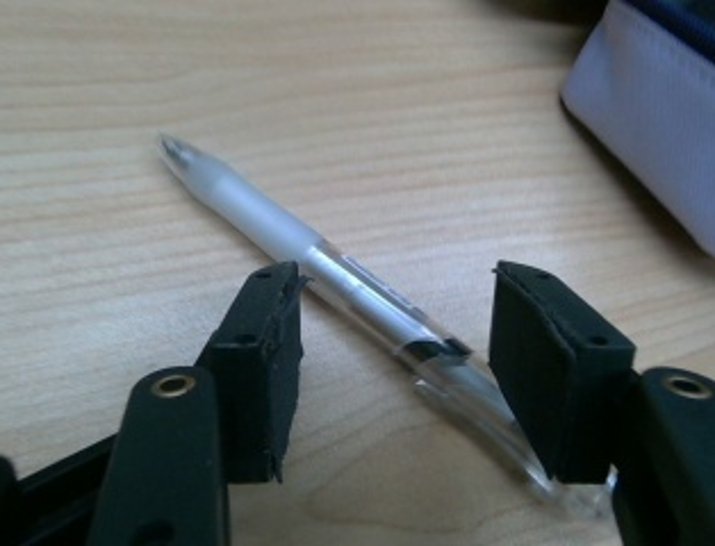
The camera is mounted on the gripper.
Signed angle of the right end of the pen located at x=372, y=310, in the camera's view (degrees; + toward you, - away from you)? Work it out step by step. Ends: right x=599, y=506; left x=165, y=132
Axis, left to right (right, down, forward): x=0.75, y=0.64, z=-0.17
Result: 8
